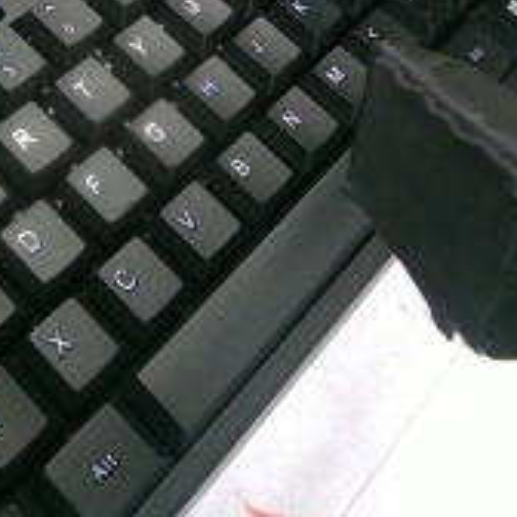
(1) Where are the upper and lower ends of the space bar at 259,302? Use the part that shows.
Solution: 368,178 and 150,427
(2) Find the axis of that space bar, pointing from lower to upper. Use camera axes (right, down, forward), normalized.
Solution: (0.60, -0.66, 0.46)
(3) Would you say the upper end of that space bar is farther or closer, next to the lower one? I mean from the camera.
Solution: Farther
